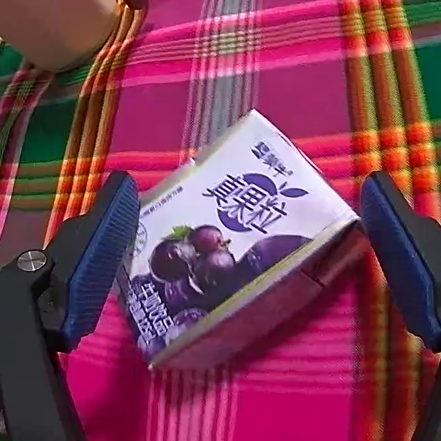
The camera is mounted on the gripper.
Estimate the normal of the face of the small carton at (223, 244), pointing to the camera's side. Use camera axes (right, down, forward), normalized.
x=-0.34, y=-0.29, z=-0.89
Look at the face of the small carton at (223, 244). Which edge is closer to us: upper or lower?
lower
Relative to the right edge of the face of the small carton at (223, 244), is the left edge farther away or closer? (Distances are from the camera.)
farther away
